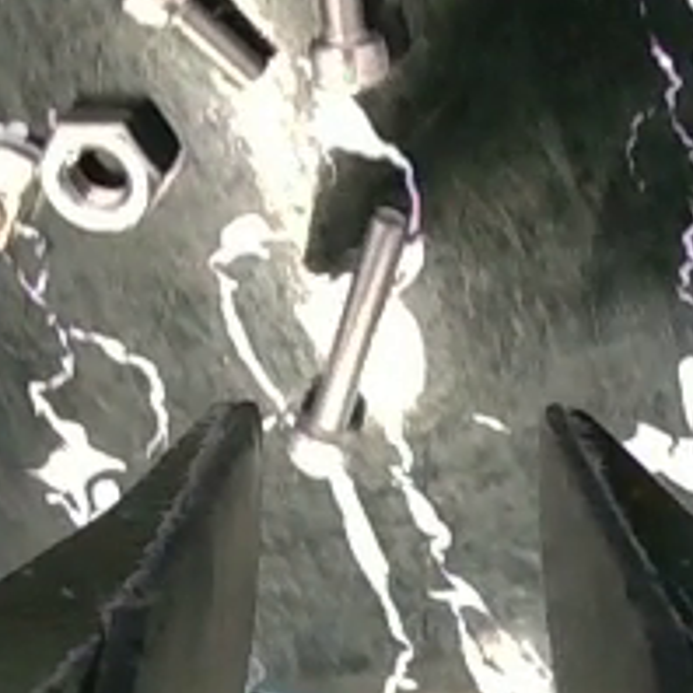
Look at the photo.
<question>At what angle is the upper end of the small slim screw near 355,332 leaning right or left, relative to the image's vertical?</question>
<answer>Right by 19 degrees.</answer>
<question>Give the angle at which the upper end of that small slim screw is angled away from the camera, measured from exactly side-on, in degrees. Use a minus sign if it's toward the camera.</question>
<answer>-34</answer>
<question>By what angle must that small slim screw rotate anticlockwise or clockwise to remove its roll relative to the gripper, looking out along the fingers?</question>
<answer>Turn it anticlockwise by 18 degrees.</answer>
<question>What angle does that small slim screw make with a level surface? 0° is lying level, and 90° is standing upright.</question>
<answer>0 degrees.</answer>
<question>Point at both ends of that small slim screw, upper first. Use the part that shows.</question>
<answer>396,210 and 313,456</answer>
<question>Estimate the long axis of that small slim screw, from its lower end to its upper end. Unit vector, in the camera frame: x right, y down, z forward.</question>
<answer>x=0.26, y=-0.78, z=-0.56</answer>
